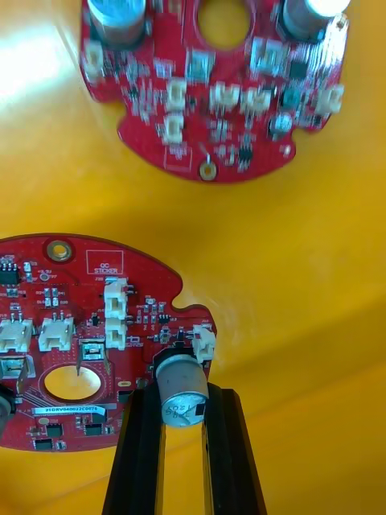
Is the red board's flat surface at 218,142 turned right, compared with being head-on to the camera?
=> yep
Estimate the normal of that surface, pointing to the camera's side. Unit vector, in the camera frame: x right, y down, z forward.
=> [0.18, 0.24, -0.95]
